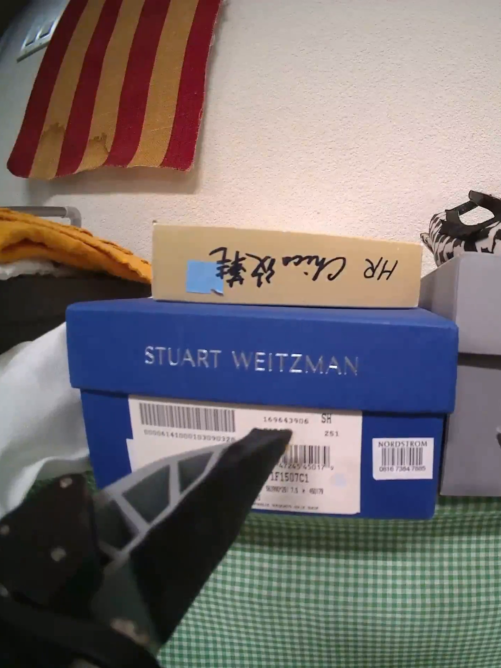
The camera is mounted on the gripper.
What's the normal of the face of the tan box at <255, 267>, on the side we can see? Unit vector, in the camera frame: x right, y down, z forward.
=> x=-0.02, y=0.18, z=-0.98
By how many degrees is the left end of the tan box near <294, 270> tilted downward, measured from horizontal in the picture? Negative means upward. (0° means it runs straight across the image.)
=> -4
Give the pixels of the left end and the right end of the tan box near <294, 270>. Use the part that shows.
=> <151, 262> and <420, 281>
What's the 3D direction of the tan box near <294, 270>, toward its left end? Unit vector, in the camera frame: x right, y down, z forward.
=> x=-1.00, y=-0.02, z=0.03
